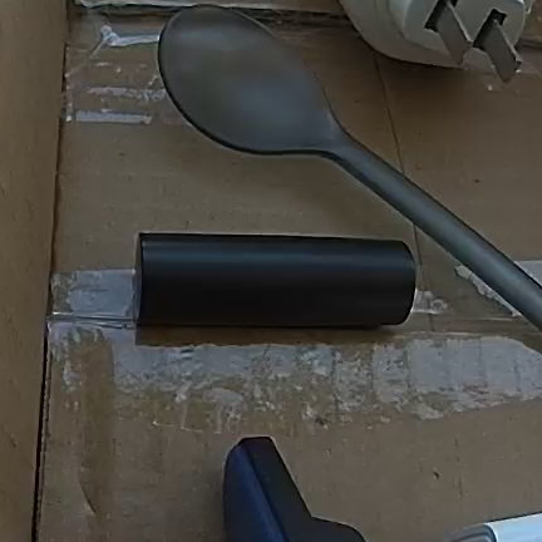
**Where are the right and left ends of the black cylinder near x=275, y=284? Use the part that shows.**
x=416, y=291 and x=133, y=276

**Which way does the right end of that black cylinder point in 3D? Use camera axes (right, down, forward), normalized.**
[0.98, 0.05, 0.18]

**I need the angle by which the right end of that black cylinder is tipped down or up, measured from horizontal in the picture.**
down by 3 deg

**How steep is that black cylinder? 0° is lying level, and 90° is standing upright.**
1 deg

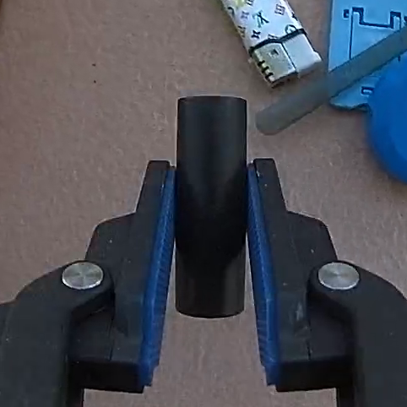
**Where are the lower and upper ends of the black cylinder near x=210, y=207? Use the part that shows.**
x=213, y=318 and x=207, y=96

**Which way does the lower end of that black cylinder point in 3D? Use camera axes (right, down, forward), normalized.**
[0.03, 0.98, 0.18]

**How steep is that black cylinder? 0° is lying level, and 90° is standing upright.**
12 deg

